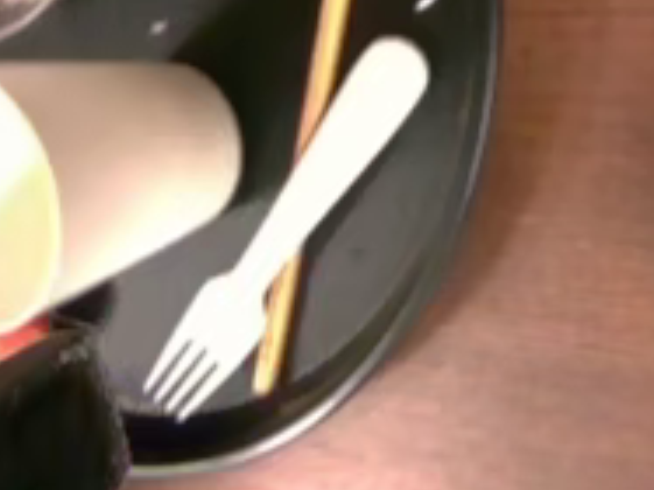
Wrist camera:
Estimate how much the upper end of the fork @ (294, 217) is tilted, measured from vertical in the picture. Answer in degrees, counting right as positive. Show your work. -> Ends: upper (413, 45); lower (162, 409)
Result: 35
